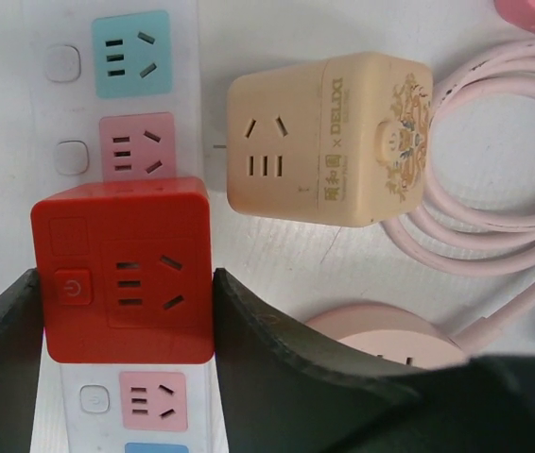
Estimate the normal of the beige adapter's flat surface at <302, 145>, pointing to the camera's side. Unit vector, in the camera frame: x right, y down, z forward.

x=-0.58, y=0.14, z=-0.80

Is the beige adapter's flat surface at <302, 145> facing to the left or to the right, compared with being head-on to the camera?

Left

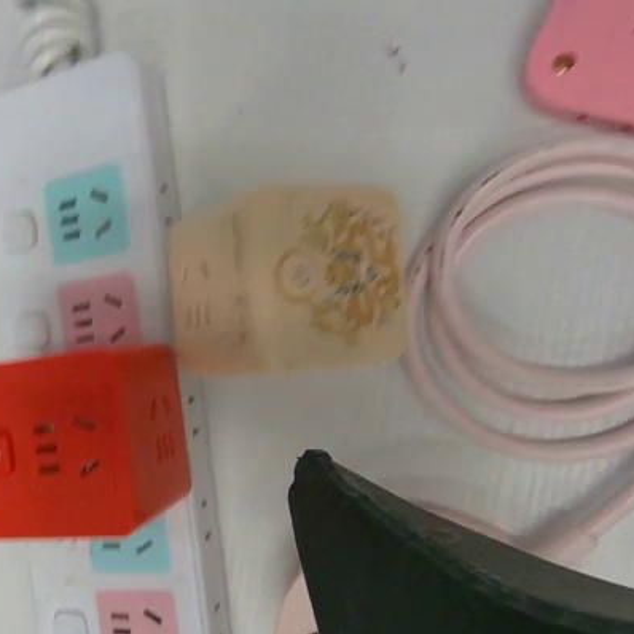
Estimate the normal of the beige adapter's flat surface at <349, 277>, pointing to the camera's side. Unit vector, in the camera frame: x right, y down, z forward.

x=0.62, y=-0.09, z=-0.78

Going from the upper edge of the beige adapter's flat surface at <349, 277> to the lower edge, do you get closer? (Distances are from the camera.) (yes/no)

Yes

